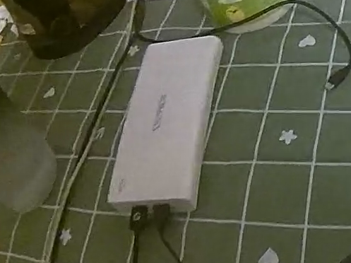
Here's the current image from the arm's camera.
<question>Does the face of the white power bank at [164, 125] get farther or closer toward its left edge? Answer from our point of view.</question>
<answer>Farther.</answer>
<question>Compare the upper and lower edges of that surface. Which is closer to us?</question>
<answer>The lower edge.</answer>
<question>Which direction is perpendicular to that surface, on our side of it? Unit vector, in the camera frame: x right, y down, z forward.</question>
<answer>x=-0.39, y=-0.55, z=-0.74</answer>
